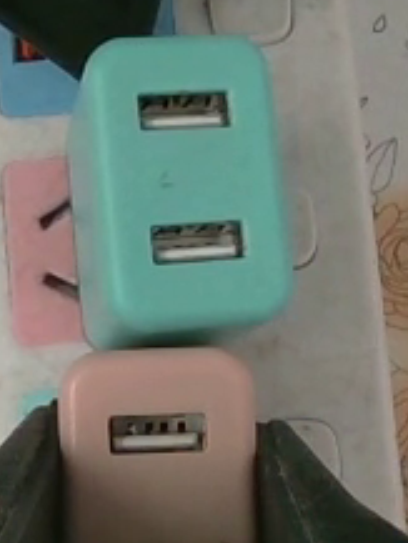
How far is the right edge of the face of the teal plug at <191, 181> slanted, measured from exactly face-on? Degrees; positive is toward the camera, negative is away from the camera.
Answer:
-7
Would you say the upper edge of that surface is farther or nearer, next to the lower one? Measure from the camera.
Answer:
farther
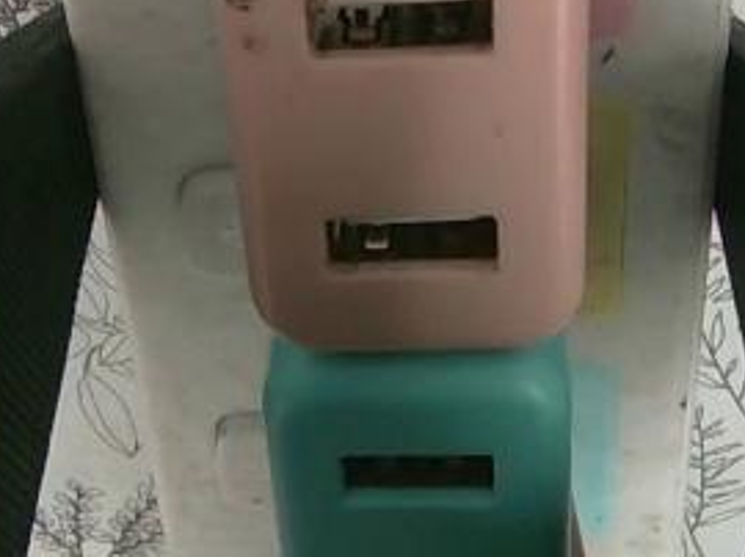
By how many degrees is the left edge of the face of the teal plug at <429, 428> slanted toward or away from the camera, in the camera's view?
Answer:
2° away
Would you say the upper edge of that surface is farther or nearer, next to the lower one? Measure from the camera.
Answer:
nearer
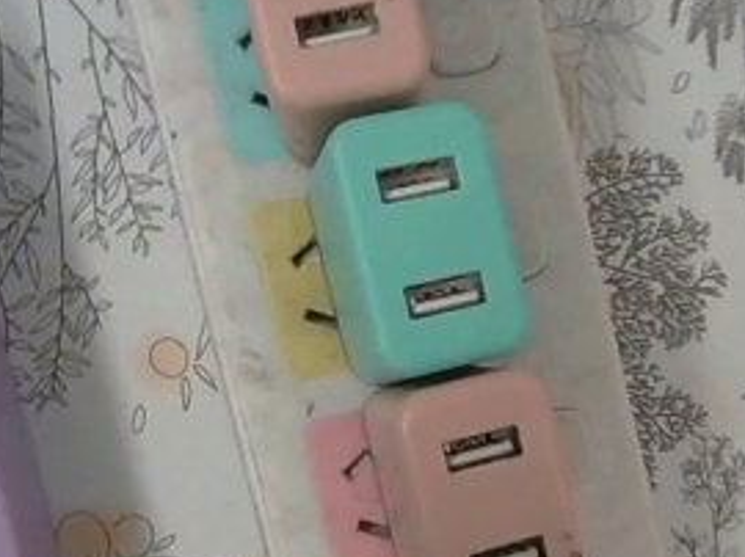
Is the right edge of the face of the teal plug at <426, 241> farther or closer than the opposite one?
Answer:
farther
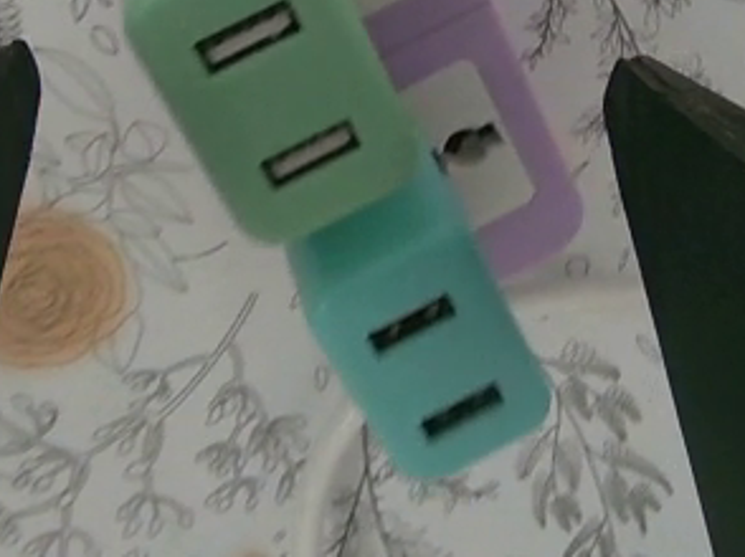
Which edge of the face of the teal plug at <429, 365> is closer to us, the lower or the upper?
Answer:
upper
